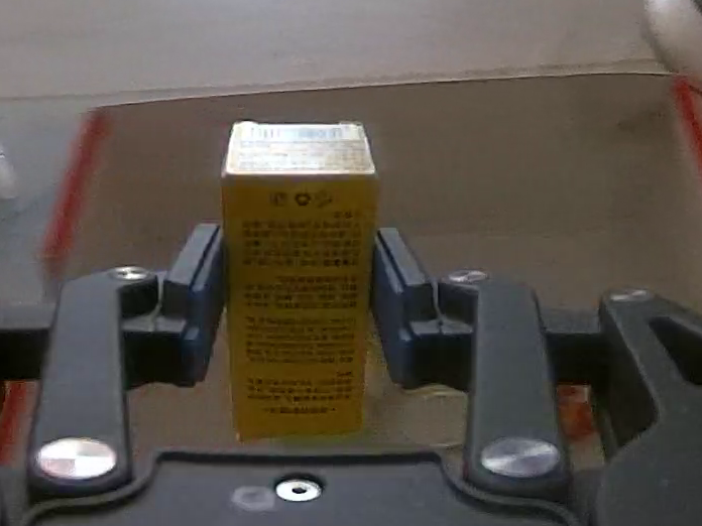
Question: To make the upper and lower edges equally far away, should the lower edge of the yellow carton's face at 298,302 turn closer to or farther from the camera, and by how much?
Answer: turn it closer to the camera by 34°

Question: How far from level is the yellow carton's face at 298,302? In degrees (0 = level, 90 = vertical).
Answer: 64°

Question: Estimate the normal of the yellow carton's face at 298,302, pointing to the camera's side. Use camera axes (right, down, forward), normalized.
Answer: x=0.01, y=0.51, z=-0.86

